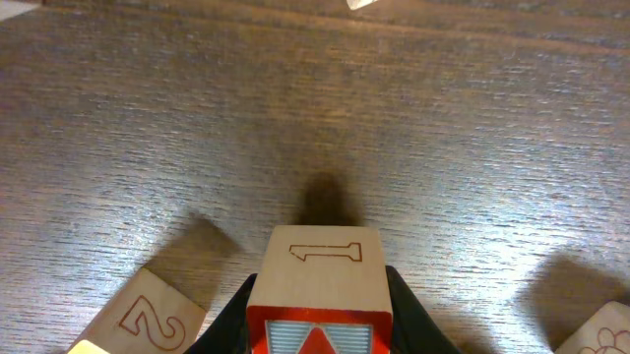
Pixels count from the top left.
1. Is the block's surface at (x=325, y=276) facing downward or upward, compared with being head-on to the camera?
upward
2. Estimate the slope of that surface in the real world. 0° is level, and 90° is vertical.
89°
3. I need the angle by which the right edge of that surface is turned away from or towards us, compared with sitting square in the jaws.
towards us by 1°
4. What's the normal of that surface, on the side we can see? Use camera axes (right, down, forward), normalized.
x=-0.01, y=-0.92, z=-0.40
